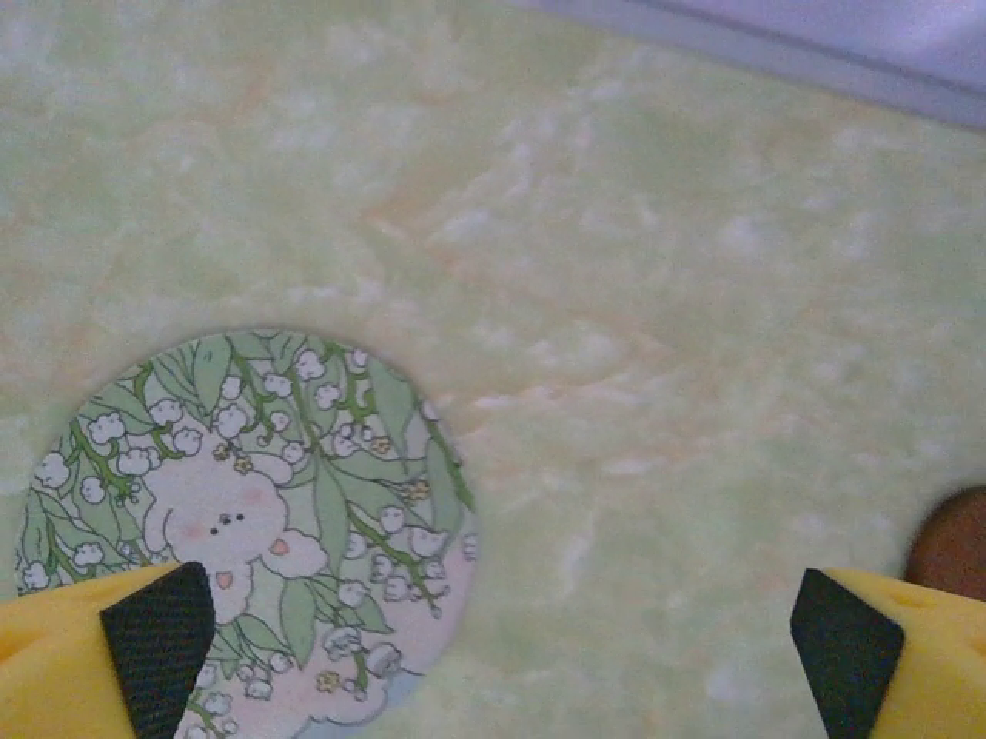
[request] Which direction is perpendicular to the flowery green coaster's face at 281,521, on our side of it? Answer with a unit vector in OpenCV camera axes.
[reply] (0.19, -0.04, -0.98)
